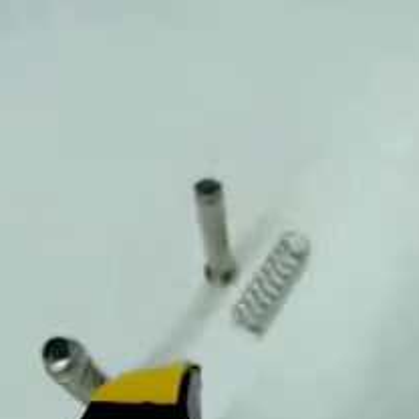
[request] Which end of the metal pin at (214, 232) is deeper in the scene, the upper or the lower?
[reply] the lower end
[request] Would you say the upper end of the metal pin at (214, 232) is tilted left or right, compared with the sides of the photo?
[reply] left
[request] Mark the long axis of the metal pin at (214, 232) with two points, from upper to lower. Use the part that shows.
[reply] (206, 179) and (223, 284)
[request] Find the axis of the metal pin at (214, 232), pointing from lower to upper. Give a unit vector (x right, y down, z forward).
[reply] [-0.09, -0.67, -0.74]
